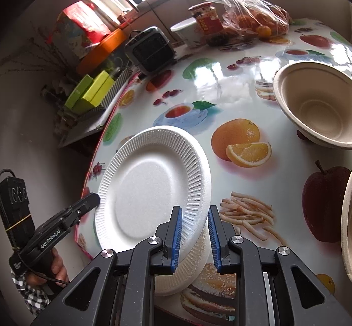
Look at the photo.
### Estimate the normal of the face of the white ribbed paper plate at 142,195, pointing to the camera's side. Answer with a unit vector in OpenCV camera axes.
[-0.52, -0.39, -0.76]

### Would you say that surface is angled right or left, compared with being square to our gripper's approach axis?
Left.

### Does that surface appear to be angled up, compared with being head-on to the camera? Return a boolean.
True

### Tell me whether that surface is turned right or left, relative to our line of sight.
Left.

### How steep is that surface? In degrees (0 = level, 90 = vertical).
1 degree.

